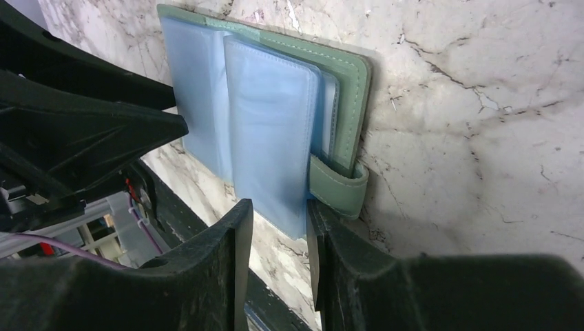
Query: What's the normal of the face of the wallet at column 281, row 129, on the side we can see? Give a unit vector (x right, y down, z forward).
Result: [-0.67, 0.35, -0.65]
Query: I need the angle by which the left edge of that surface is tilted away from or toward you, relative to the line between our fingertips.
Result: 42° away.
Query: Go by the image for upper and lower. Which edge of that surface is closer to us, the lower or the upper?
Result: Upper.
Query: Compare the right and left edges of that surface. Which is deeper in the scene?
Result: Left.
